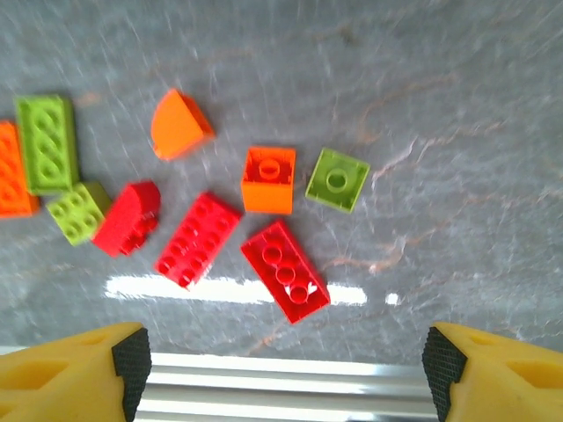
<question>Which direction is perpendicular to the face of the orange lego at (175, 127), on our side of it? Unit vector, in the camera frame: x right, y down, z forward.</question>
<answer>x=-0.06, y=0.16, z=-0.99</answer>
